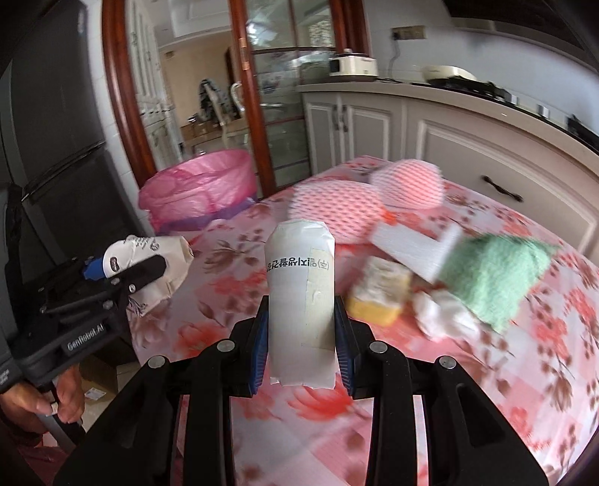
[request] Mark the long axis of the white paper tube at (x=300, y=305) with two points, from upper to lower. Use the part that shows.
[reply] (x=296, y=219) and (x=304, y=389)
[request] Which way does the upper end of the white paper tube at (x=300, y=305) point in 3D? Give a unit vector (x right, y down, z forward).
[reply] [-0.05, -0.93, 0.36]
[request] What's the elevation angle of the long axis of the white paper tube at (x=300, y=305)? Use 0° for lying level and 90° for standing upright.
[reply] 30°
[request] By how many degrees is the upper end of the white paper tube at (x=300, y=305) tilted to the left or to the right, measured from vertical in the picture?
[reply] to the left by 3°
